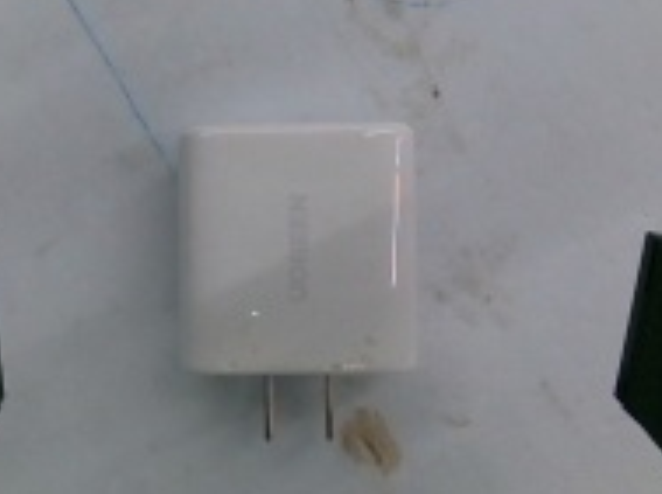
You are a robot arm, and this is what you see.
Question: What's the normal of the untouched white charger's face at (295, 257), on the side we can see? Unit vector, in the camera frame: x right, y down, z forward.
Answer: (0.04, -0.09, -1.00)

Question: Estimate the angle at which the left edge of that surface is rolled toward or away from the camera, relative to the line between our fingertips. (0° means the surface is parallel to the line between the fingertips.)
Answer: 4° away

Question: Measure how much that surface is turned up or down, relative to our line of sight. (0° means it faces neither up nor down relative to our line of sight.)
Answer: 4° up

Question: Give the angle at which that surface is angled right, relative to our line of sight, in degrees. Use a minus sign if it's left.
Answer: 0

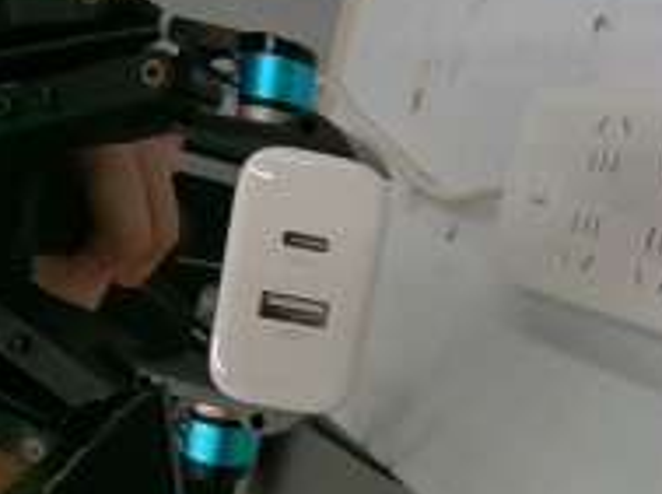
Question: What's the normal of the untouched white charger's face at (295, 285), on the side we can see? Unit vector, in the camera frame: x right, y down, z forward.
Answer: (-0.06, 0.02, -1.00)

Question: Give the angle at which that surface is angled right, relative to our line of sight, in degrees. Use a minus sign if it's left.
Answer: -6

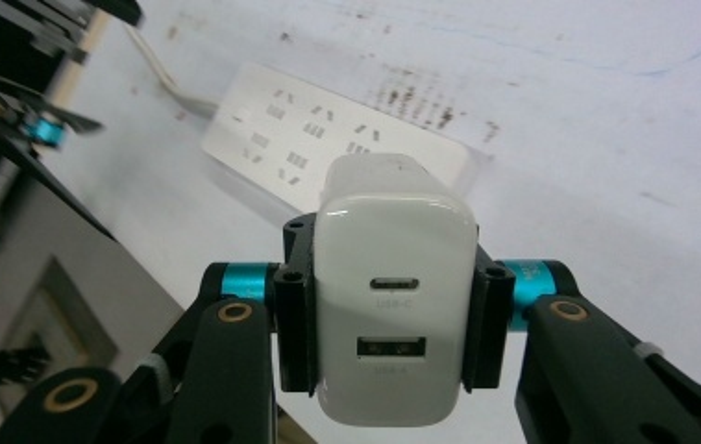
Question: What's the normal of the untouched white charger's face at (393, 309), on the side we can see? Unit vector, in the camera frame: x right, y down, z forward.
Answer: (0.01, 0.29, -0.96)

